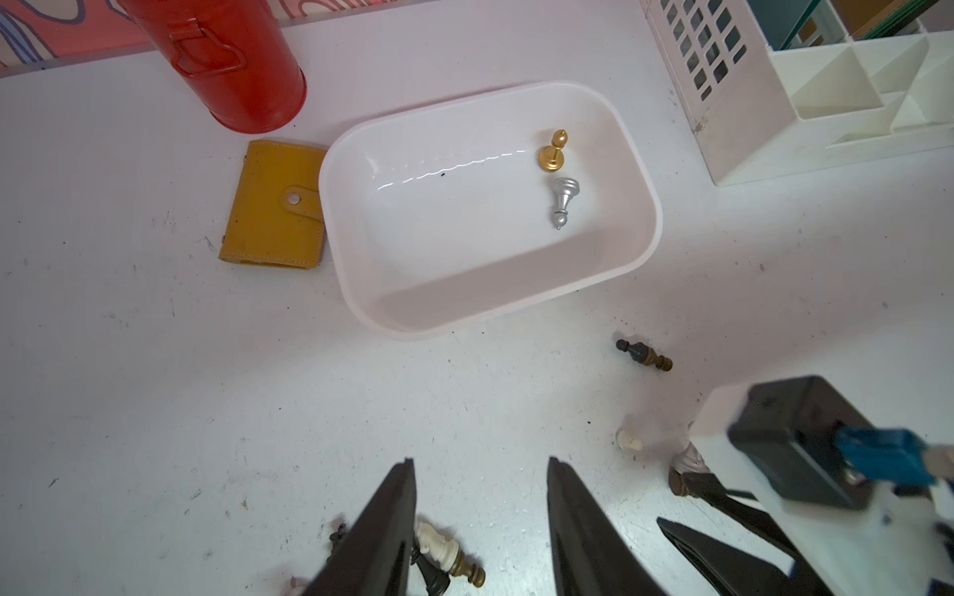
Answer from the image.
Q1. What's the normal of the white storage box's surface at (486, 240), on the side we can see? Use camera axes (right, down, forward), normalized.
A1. (0.08, -0.23, -0.97)

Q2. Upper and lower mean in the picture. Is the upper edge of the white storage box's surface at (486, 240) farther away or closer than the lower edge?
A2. Farther away.

